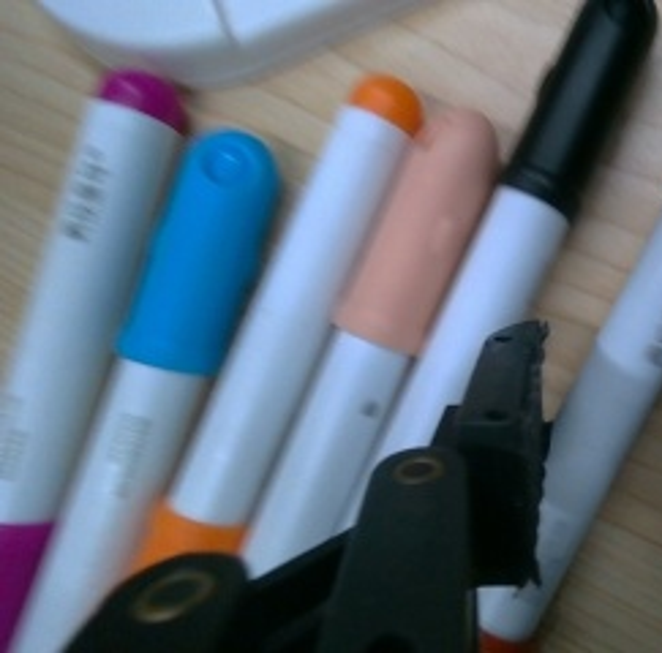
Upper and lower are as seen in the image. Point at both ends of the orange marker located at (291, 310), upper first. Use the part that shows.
(395, 79) and (176, 571)
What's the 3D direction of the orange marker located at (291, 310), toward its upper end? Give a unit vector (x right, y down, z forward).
(0.38, -0.92, -0.08)
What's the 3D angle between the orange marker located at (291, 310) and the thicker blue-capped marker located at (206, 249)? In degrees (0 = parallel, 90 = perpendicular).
6 degrees
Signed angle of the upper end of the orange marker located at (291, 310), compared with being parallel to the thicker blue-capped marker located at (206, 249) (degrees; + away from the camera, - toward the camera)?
-3
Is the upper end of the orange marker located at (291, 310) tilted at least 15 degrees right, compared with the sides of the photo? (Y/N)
Y
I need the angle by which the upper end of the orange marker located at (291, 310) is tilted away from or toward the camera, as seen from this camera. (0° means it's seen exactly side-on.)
5 degrees toward the camera
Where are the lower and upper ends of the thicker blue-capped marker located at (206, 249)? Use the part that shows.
(164, 368) and (247, 134)
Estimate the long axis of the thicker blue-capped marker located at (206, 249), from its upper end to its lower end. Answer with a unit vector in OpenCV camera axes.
(-0.29, 0.96, 0.04)
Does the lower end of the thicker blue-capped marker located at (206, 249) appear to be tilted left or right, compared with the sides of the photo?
Left
